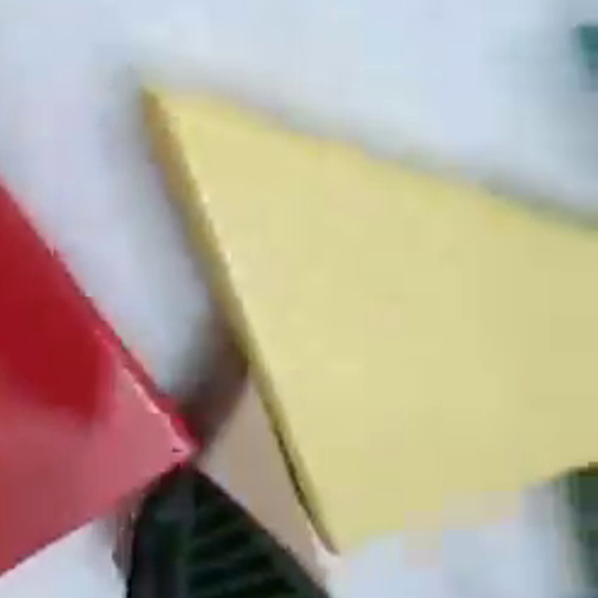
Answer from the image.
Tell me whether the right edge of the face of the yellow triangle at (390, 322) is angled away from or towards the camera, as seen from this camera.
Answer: away from the camera
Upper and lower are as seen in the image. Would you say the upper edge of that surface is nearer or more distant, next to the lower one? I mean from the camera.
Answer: nearer
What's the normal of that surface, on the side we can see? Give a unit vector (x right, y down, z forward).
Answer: x=0.36, y=0.34, z=-0.87
